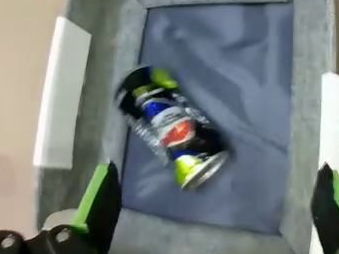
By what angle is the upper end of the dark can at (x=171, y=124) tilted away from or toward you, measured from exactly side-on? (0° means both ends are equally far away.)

11° away.

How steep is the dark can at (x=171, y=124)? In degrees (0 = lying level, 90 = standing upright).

11°.

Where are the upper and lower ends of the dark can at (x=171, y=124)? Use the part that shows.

(x=128, y=74) and (x=214, y=173)

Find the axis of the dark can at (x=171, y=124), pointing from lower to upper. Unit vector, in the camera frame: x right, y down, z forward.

(-0.64, -0.75, 0.18)

